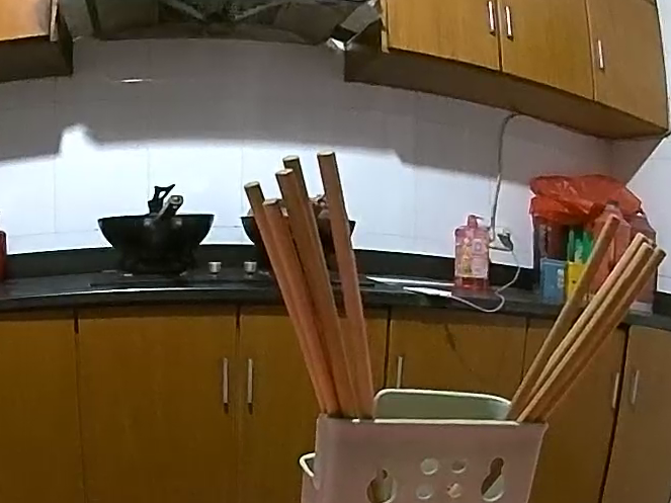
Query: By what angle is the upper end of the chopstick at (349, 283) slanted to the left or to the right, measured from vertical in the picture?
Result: Left by 9°.
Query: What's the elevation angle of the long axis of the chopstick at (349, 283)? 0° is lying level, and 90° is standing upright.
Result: 64°.
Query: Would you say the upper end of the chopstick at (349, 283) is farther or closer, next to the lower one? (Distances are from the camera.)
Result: Closer.
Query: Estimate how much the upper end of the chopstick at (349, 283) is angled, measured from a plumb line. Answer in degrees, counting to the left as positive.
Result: 11
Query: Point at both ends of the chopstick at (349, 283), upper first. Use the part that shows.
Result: (326, 152) and (367, 416)
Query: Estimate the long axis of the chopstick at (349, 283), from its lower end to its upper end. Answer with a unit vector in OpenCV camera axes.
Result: x=-0.14, y=-0.92, z=-0.38
